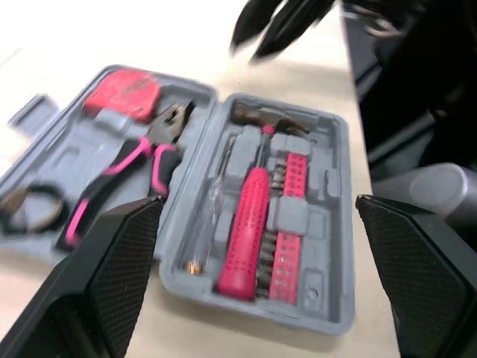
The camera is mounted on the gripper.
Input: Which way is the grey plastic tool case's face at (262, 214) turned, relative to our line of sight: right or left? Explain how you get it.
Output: Normal (right, down, forward): (0.14, -0.61, -0.78)
Result: Right.
